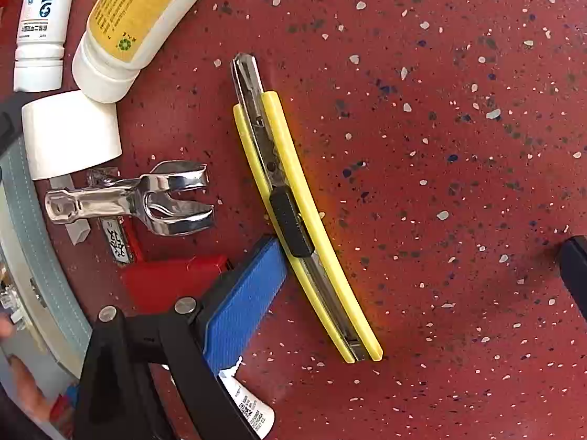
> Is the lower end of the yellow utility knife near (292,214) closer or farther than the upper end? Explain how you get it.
Ends: lower (368,365); upper (241,52)
Axis, upper to lower (right, down, forward): x=0.36, y=0.89, z=0.27
Result: Farther
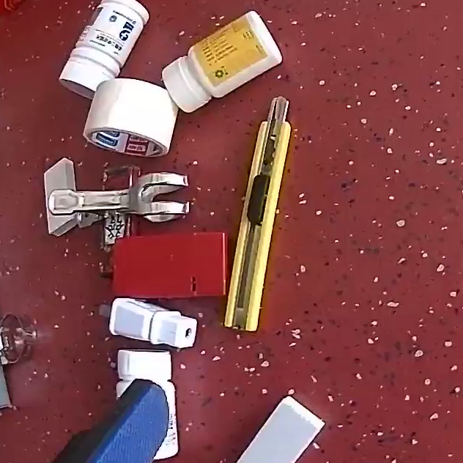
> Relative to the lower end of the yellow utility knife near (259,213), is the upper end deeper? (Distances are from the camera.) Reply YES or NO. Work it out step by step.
Ends: upper (284,98); lower (239,329)
Axis, lower to upper (right, down, forward): x=0.19, y=-0.97, z=0.12
Result: YES
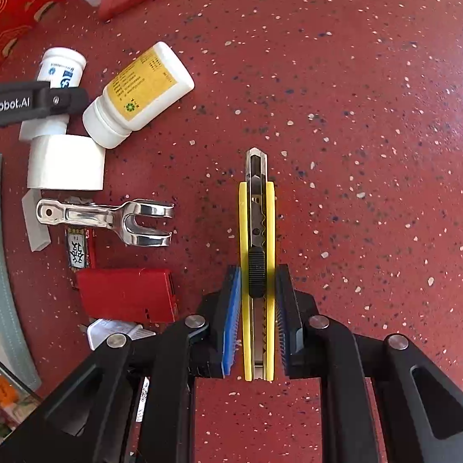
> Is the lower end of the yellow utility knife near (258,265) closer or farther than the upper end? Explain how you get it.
Ends: lower (261,381); upper (256,148)
Axis, upper to lower (right, down, forward): x=0.03, y=0.99, z=0.12
Result: Farther
